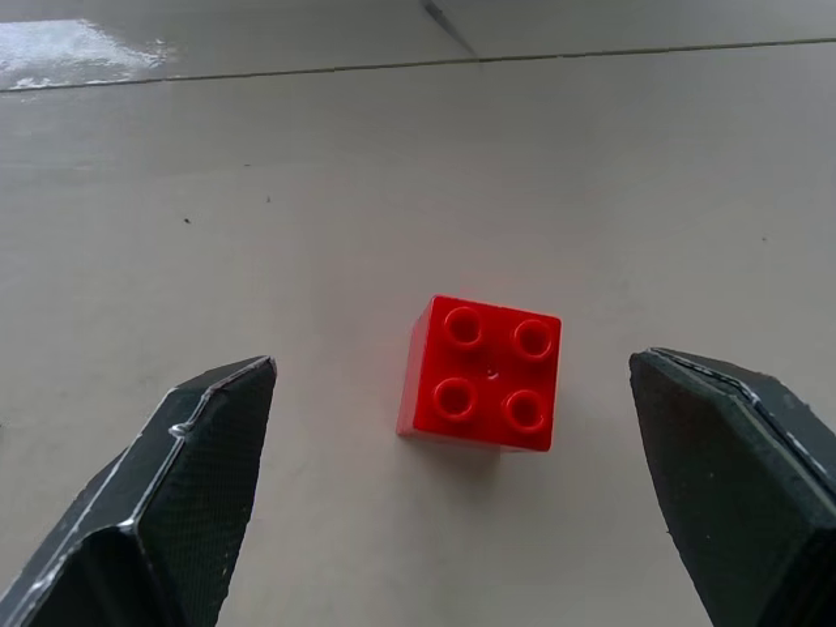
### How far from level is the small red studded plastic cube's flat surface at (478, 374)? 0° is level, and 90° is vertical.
5 degrees

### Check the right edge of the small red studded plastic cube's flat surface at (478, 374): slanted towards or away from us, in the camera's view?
Away from us

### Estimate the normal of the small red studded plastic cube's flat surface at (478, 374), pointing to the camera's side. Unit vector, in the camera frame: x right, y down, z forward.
[0.07, -0.22, -0.97]

